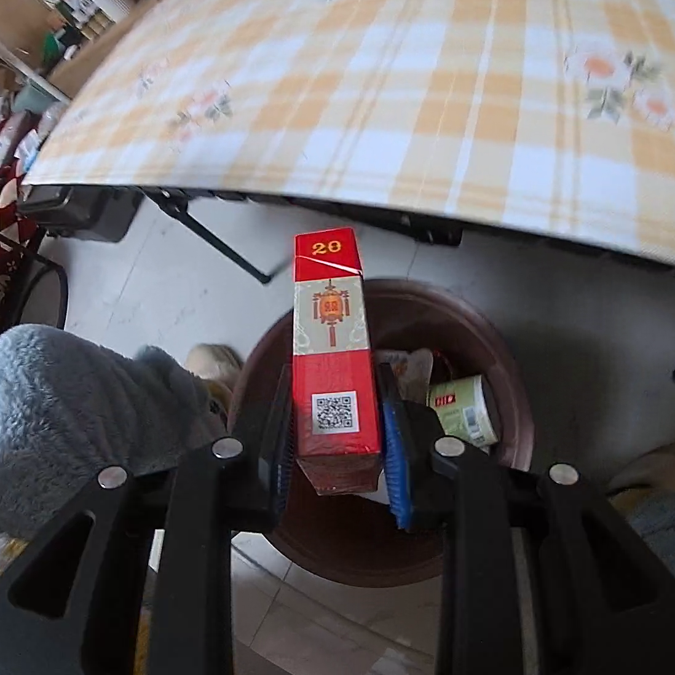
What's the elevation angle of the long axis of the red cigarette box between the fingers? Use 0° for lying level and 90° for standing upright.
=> 14 degrees
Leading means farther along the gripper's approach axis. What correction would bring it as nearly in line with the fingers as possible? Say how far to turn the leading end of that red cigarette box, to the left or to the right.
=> turn it 5 degrees to the right
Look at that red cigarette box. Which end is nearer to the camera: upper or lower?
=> the lower end
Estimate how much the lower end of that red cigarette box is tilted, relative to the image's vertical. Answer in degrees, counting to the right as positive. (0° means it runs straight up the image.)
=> 5
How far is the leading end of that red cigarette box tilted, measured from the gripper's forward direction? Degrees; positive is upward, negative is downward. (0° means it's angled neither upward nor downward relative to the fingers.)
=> 36
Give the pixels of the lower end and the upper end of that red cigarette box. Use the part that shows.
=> (345, 494) and (323, 229)
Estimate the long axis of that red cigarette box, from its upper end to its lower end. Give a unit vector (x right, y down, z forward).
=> x=0.08, y=0.85, z=-0.51
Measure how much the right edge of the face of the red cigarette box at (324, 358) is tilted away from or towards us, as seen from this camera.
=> 7 degrees towards us
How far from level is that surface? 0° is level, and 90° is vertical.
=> 25 degrees
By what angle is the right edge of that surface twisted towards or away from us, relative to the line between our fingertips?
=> 4 degrees towards us
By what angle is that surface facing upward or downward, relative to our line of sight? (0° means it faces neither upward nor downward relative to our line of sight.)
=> 29 degrees upward
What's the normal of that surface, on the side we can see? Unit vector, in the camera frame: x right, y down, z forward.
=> x=-0.07, y=-0.52, z=-0.85
